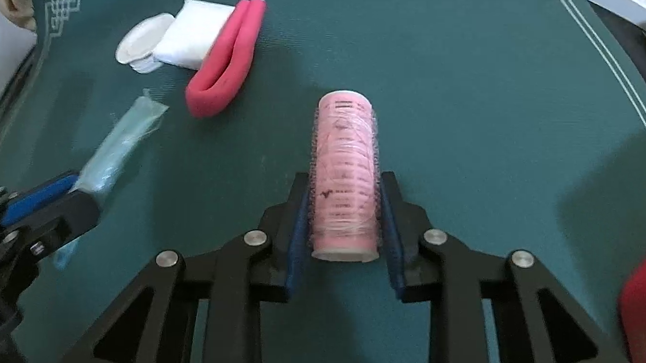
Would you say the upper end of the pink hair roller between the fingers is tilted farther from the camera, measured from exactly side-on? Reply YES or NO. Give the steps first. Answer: Ends: upper (346, 90); lower (346, 262)
Axis, lower to upper (right, down, forward): [0.04, -0.92, 0.40]
Result: YES
